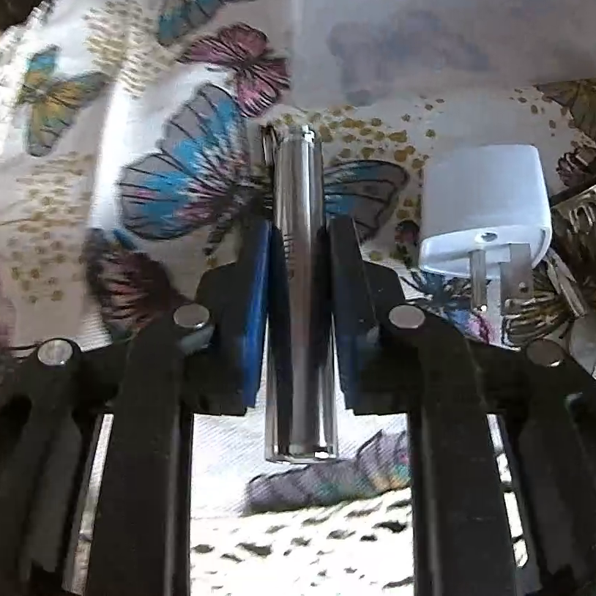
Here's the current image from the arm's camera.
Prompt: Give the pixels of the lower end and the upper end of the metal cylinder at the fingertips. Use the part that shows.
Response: (x=302, y=461) and (x=301, y=126)

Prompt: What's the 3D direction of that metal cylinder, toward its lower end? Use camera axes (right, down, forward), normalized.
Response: (0.00, 0.87, -0.50)

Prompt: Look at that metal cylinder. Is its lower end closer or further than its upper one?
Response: closer

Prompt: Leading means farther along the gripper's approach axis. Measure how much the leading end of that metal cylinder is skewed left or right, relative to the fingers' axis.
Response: 0 degrees

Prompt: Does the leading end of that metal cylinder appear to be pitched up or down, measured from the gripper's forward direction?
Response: up

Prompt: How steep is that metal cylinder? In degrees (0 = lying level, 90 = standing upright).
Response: 10 degrees

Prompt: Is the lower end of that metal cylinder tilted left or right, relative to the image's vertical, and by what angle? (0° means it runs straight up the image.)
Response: 0 degrees

